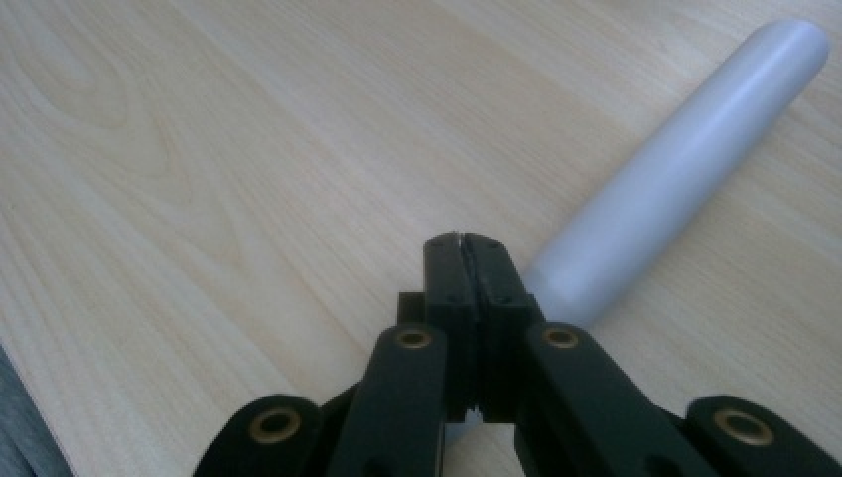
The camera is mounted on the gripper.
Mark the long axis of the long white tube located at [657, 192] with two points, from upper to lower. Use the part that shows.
[810, 24] and [546, 316]
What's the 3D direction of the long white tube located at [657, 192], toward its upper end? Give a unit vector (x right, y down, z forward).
(0.71, -0.68, 0.20)
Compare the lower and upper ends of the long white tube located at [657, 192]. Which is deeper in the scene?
upper
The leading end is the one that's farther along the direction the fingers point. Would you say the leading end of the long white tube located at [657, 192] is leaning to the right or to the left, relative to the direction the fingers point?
right
